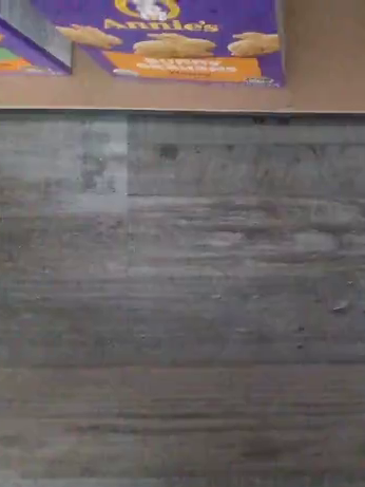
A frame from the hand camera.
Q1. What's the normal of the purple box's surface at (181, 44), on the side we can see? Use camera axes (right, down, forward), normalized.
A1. x=-0.02, y=1.00, z=0.00

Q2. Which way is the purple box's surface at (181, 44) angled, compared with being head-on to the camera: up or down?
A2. down

